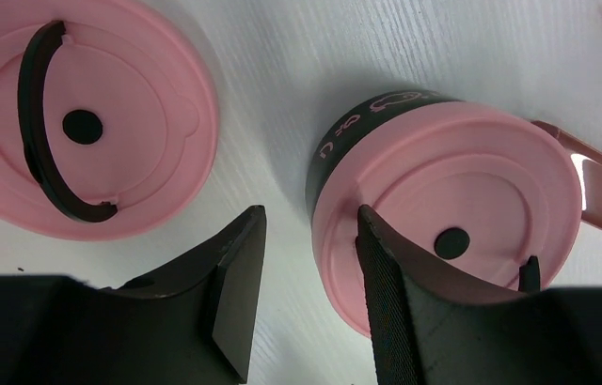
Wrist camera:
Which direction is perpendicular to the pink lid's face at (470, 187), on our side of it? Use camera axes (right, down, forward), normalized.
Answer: [0.12, 0.49, -0.86]
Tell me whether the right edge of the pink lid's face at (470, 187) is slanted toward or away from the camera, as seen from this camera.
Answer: away
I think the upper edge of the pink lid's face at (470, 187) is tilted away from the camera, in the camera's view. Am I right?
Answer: no
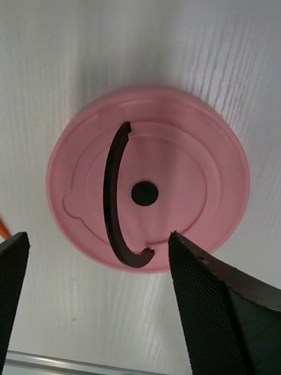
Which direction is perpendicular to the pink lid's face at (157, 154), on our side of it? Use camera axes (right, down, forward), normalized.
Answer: [0.04, 0.45, -0.89]
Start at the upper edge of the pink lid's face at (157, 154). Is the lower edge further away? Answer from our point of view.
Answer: yes
